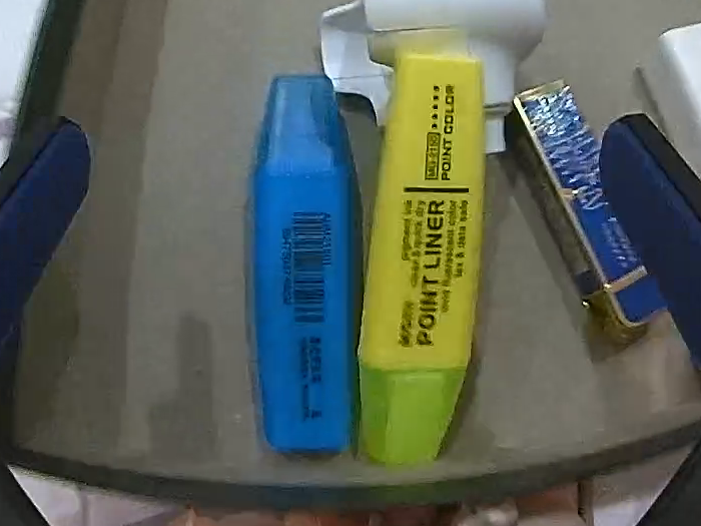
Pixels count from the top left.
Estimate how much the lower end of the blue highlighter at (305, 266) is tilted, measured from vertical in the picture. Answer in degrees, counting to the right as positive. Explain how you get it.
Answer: Ends: lower (310, 455); upper (303, 73)
Result: 1
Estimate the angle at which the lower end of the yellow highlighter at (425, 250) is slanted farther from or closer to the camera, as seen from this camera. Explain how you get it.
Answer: Ends: lower (395, 466); upper (445, 28)
Axis, upper to lower (right, down, forward): [-0.10, 0.98, 0.18]
Result: 10° farther.
